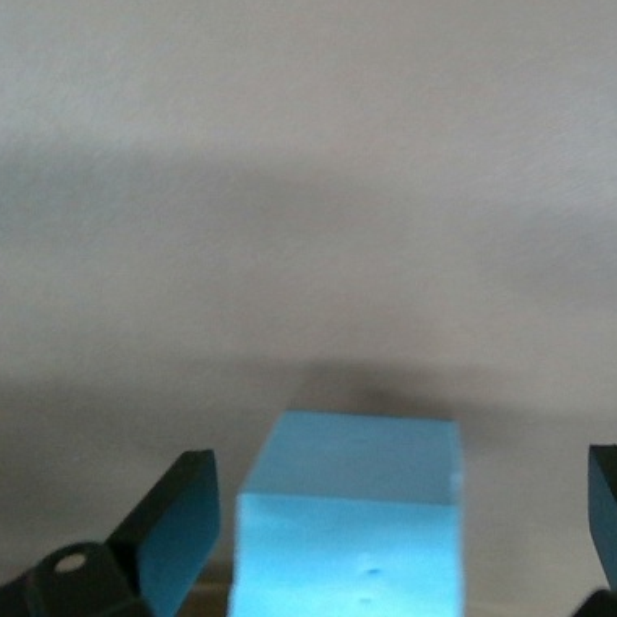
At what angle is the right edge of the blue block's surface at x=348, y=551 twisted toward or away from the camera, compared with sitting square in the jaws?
away by 3°
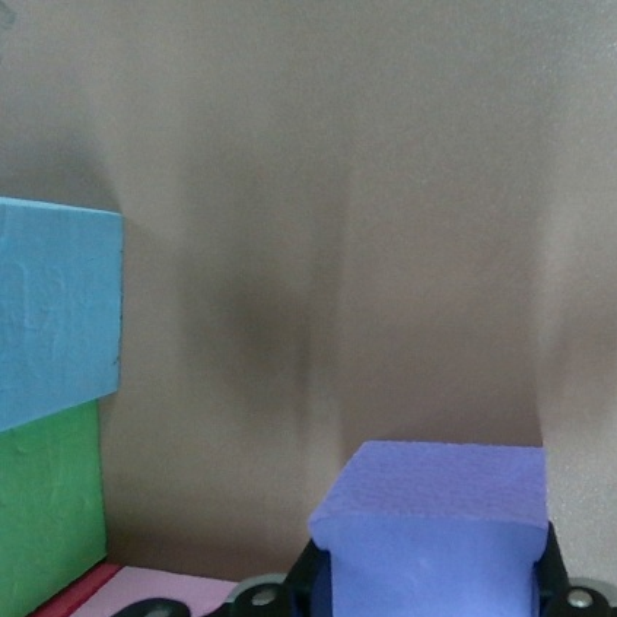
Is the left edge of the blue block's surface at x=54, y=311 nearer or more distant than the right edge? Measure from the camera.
nearer
